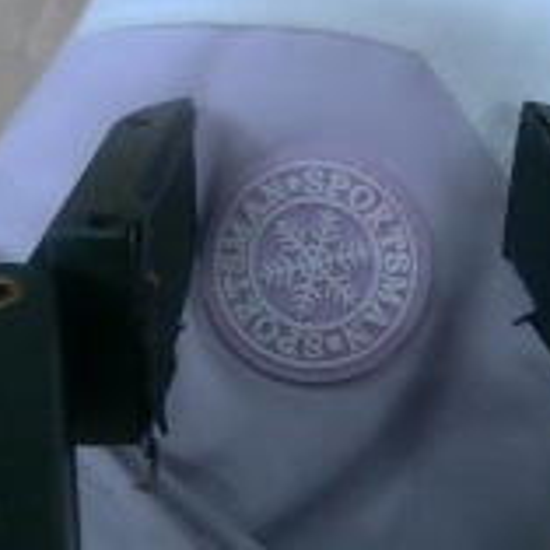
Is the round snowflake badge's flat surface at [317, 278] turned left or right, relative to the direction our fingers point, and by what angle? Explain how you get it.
Normal (right, down, forward): [-0.05, 0.01, -1.00]
Fingers: [0.00, -0.48, 0.88]
Result: left by 3°
